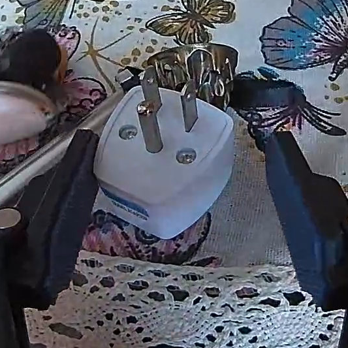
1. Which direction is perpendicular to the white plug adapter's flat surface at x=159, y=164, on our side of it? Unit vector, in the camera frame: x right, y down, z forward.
(-0.10, -0.48, -0.87)
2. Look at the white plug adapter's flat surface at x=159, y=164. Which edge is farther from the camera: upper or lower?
Upper.
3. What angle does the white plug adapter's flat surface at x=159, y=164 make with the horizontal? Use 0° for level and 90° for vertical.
2°.
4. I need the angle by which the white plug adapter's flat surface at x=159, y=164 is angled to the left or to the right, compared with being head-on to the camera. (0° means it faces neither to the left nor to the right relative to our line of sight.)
8° left.
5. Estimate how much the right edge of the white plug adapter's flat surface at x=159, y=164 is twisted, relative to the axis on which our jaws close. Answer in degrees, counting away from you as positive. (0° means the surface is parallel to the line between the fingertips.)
-5
